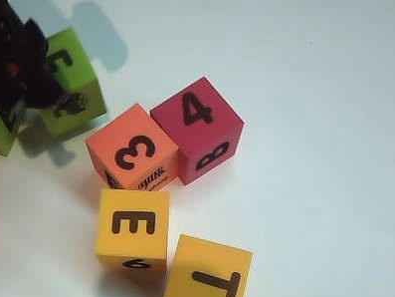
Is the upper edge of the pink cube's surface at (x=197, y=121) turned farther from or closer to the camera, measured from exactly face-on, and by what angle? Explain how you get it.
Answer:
Normal (right, down, forward): x=0.05, y=-0.46, z=-0.88
Result: farther from the camera by 31°
